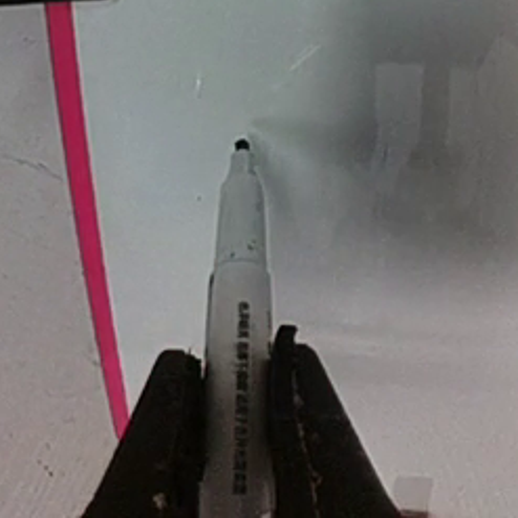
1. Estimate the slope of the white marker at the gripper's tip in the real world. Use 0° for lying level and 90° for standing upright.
31°.
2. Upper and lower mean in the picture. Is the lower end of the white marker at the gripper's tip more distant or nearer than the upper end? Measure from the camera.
Nearer.
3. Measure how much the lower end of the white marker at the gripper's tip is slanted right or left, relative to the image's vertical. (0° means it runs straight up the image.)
Left by 1°.
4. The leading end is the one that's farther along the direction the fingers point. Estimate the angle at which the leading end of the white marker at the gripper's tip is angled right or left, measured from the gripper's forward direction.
Right by 1°.
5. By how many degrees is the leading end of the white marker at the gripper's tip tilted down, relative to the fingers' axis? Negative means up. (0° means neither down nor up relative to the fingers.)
2
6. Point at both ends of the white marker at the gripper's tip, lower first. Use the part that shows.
(234, 517) and (243, 139)
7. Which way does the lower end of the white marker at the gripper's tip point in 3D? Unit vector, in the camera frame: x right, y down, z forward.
[0.01, 0.69, -0.72]
